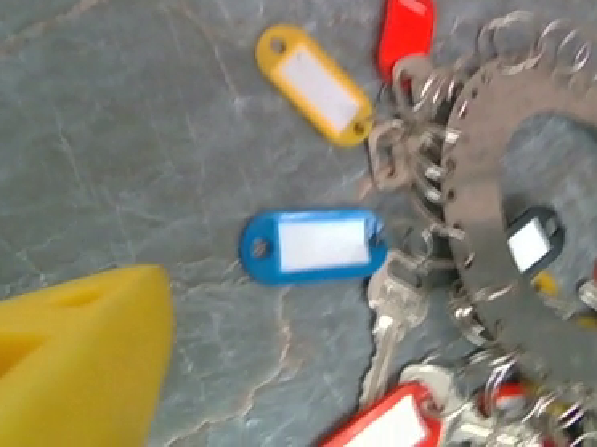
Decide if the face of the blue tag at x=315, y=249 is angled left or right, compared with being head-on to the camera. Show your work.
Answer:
Normal (right, down, forward): x=0.41, y=-0.12, z=-0.91
Result: Right.
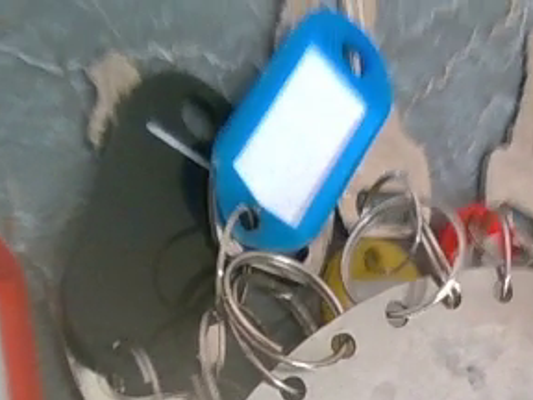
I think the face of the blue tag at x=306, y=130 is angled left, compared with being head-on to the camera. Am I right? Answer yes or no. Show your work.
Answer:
Normal (right, down, forward): x=0.51, y=-0.21, z=-0.83
Result: No.
